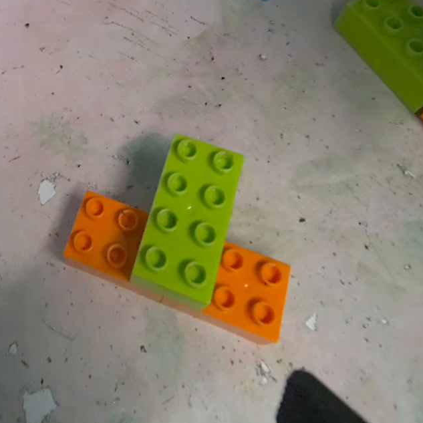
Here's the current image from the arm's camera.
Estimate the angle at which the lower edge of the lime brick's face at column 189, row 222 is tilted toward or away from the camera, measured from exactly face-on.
16 degrees toward
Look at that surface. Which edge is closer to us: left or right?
left
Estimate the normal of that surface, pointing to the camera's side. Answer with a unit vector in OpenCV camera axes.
(0.22, -0.29, -0.93)
